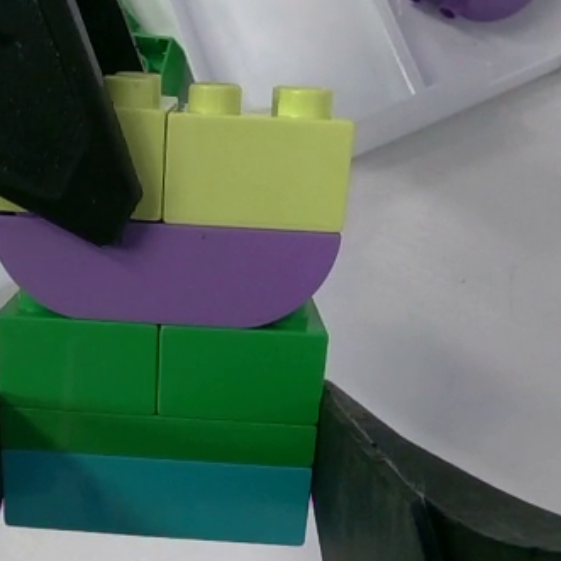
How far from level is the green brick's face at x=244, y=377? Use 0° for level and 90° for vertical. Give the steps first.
Normal (right, down, forward): x=0.09, y=0.26, z=-0.96
Up: x=-0.22, y=-0.11, z=-0.97
Result: 28 degrees.
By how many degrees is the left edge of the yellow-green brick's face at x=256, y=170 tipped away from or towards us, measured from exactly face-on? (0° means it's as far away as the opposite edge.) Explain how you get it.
Normal (right, down, forward): x=0.09, y=0.30, z=-0.95
Result: Towards by 4 degrees.
